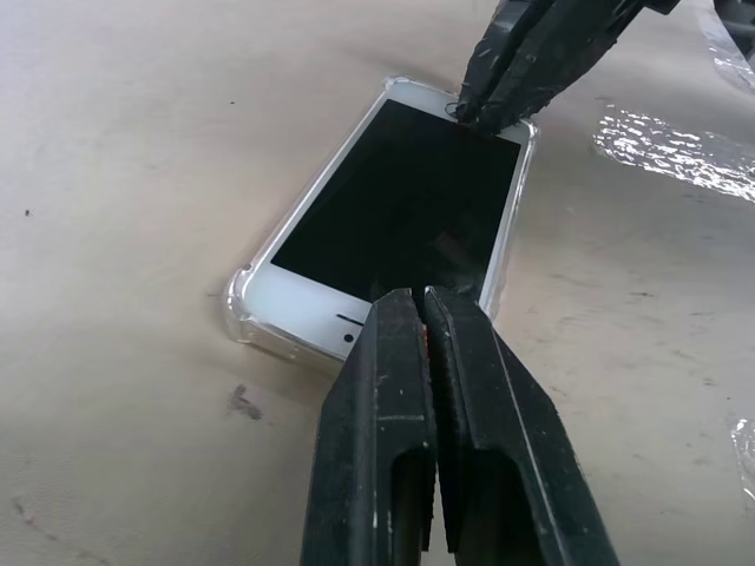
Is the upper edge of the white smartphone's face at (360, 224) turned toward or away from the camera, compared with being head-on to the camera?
away
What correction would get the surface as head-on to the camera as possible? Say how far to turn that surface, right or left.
turn it left by 11°
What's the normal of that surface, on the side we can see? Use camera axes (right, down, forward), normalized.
[0.17, -0.58, -0.80]
